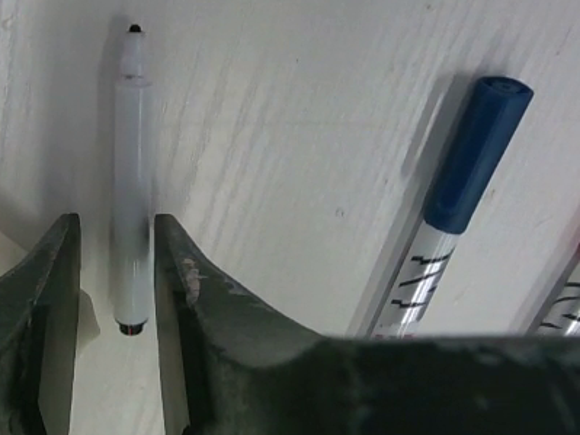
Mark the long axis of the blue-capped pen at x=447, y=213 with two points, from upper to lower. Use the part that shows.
x=508, y=77 and x=388, y=342

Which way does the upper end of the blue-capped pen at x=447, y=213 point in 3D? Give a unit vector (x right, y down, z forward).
x=0.30, y=-0.87, z=-0.39

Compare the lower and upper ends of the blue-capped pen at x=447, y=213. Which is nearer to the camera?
Upper.

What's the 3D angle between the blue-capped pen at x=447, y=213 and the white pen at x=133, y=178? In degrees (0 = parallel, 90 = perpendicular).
12 deg.

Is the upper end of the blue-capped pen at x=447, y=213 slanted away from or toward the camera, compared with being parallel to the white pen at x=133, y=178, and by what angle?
Away by 3 deg.

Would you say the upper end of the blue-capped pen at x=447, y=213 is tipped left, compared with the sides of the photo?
No.

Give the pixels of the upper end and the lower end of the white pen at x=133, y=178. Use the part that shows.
x=133, y=25 and x=133, y=335

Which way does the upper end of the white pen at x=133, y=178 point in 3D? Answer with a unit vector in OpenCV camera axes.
x=0.09, y=-0.91, z=-0.40

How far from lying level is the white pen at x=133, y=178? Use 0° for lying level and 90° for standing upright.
3 deg.

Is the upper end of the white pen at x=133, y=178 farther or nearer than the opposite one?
Nearer.

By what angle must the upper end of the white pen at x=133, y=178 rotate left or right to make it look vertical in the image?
0 deg.

